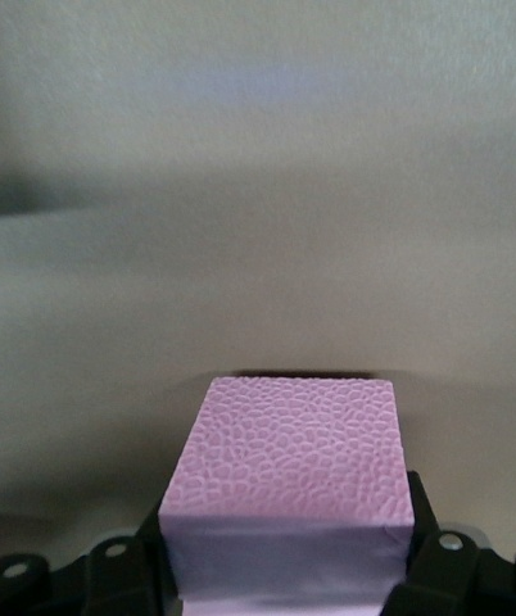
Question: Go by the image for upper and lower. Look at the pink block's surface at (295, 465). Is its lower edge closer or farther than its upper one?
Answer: Closer

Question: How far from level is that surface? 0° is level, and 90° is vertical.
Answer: 83 degrees

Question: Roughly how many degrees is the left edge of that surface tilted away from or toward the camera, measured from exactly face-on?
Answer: 0 degrees

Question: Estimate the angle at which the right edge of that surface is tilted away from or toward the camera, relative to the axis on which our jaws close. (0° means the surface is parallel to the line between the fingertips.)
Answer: Away from the camera by 3 degrees

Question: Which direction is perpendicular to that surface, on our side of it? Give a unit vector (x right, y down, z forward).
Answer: (-0.03, -0.88, -0.47)

